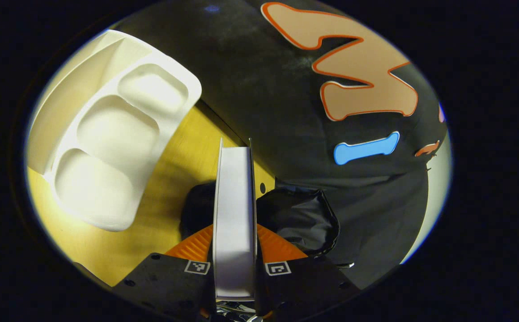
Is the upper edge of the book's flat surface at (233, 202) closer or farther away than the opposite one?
farther away
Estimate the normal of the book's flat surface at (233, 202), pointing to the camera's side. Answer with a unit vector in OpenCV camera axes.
[0.12, -0.55, -0.82]
